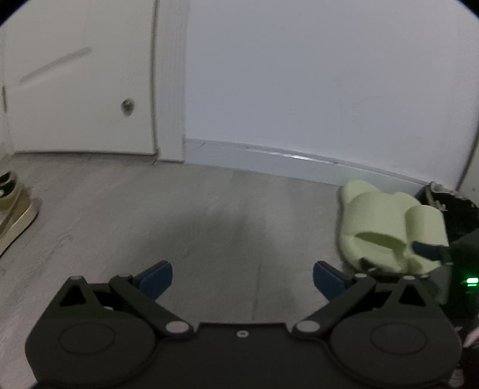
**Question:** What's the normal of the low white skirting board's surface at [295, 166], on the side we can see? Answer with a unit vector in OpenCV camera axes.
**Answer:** (-0.15, 0.47, -0.87)

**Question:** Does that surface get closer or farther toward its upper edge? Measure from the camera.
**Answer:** Closer

